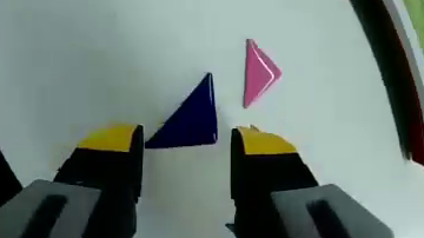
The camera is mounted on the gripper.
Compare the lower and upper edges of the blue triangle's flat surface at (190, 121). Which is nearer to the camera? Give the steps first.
Normal (right, down, forward): [0.08, 0.27, -0.96]
Result: Upper.
